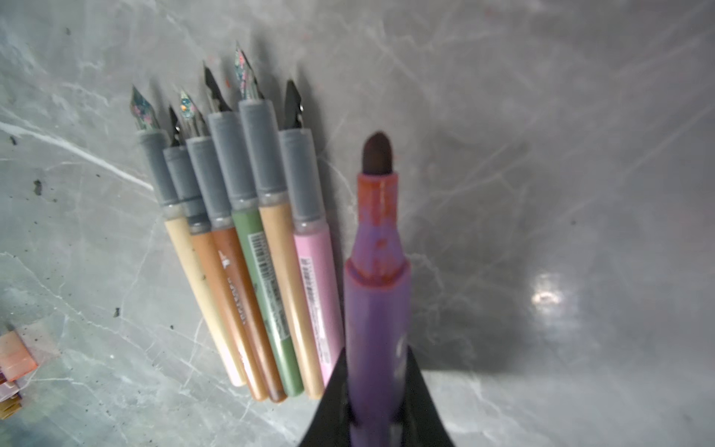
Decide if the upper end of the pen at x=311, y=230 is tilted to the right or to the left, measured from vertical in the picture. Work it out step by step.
Ends: upper x=285, y=80; lower x=338, y=381
Result: left

